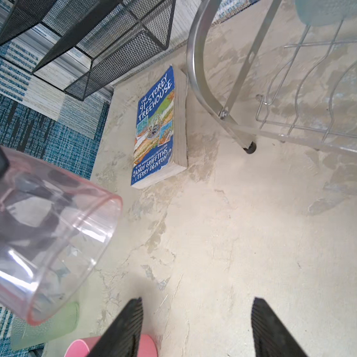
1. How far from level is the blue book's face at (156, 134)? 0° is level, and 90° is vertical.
6°
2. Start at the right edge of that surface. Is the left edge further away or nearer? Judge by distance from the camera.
further away
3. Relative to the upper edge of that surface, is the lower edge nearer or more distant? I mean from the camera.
nearer
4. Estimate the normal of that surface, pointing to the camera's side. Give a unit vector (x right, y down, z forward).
[-0.75, -0.29, -0.60]
